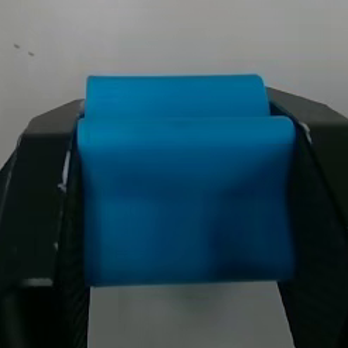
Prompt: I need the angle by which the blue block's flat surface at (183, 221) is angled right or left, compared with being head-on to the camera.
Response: 6 deg right

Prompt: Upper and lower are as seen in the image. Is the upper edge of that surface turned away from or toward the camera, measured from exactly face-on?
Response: toward the camera

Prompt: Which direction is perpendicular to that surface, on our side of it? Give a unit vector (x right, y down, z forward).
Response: (0.08, 0.07, -0.99)

